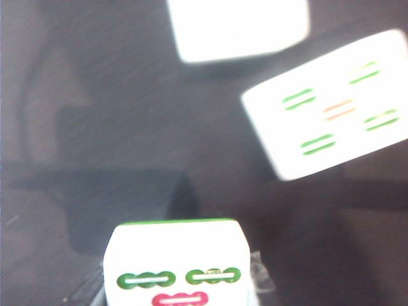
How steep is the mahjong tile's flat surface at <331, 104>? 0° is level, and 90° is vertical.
1 degree

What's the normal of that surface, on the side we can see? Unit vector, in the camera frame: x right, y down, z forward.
(-0.09, 0.21, -0.97)

